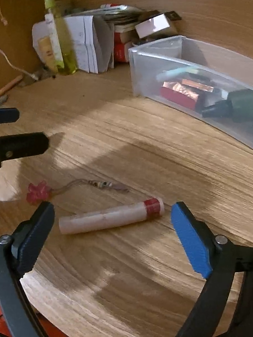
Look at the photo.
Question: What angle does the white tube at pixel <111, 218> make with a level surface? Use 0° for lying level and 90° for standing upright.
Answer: 1°

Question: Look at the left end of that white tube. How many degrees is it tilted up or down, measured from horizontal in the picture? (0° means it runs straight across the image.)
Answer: 11° down

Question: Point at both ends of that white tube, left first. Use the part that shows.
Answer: <59, 227> and <164, 206>

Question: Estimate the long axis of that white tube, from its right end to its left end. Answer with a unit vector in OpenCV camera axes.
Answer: (-0.97, 0.21, -0.09)

